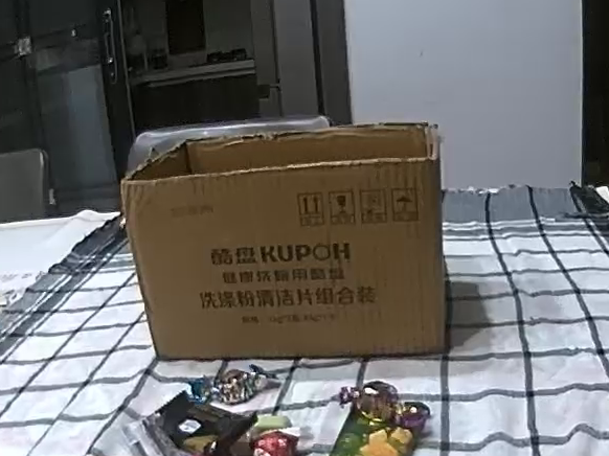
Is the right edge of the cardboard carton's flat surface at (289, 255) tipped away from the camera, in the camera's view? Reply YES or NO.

NO

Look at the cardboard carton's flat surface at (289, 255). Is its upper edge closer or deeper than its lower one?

closer

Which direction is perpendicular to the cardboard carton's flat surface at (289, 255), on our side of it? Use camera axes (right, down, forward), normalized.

[-0.18, 0.35, -0.92]

